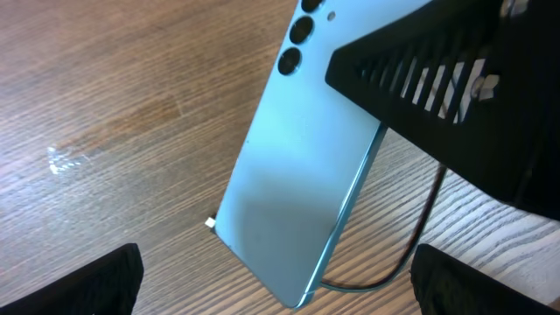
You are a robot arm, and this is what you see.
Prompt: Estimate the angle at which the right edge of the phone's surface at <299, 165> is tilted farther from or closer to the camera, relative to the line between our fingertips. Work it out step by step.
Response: Normal (right, down, forward): x=-0.64, y=-0.14, z=-0.76
Line between the fingertips: x=1.00, y=0.01, z=0.00
Result: Closer by 40 degrees

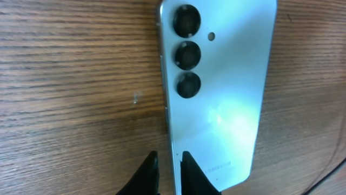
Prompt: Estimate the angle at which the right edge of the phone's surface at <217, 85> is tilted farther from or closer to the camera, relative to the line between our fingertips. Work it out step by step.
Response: Normal (right, down, forward): x=0.35, y=0.37, z=-0.86
Line between the fingertips: x=1.00, y=0.01, z=0.00
Result: Farther by 21 degrees

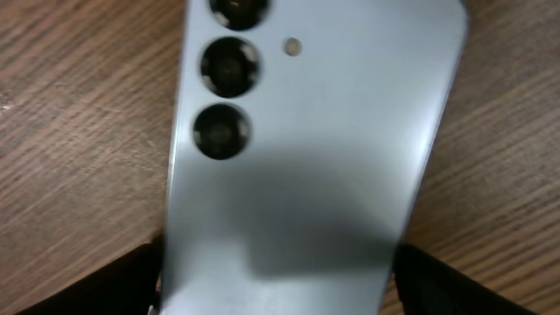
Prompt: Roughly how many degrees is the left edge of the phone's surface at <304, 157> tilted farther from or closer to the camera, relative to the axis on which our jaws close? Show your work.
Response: Normal (right, down, forward): x=0.04, y=0.22, z=-0.97
Line between the fingertips: x=1.00, y=0.01, z=0.00
Result: Closer by 2 degrees

